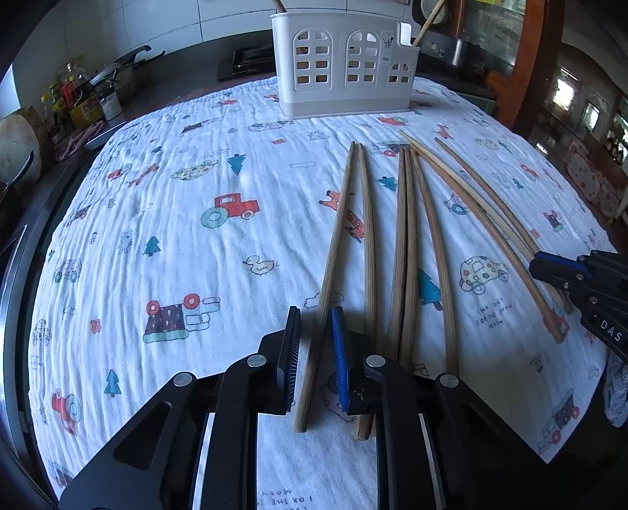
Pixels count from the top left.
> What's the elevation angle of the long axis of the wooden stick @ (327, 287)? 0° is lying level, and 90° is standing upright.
1 degree
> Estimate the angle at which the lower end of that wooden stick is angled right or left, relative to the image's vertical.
Left by 11 degrees
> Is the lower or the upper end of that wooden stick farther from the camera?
The upper end
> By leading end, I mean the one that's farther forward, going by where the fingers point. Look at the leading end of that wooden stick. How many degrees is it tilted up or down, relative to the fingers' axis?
Up by 41 degrees
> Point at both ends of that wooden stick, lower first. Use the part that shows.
(297, 431) and (352, 141)
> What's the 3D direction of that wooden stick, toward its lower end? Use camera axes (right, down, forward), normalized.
x=-0.19, y=0.82, z=-0.54
